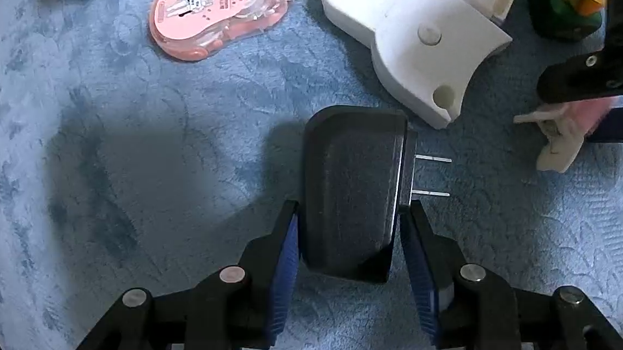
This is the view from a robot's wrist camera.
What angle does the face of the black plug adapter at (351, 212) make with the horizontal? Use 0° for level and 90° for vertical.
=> 15 degrees.
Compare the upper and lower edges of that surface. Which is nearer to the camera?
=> Upper.
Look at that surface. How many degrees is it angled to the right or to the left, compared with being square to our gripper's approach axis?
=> 6 degrees left.
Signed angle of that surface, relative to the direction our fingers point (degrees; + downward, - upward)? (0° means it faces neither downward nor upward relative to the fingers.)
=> -12
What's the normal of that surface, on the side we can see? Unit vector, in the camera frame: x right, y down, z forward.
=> (-0.21, 0.20, -0.96)
